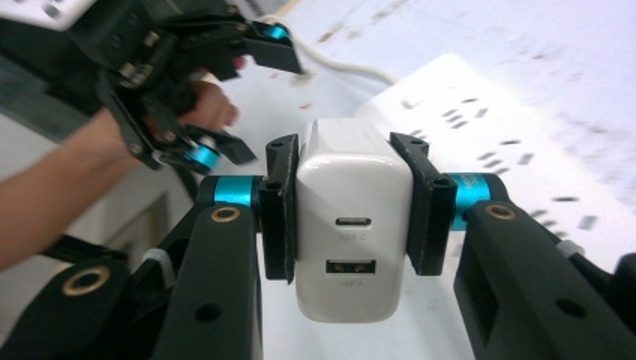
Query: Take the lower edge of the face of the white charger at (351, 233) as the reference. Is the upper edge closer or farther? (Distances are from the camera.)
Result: closer
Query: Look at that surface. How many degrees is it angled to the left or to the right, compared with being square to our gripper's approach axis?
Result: left by 2 degrees
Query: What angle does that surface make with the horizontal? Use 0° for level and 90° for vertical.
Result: 57 degrees
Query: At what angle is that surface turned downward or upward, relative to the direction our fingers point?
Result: 0 degrees
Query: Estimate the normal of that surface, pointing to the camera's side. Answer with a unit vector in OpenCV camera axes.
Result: [-0.03, 0.29, -0.96]
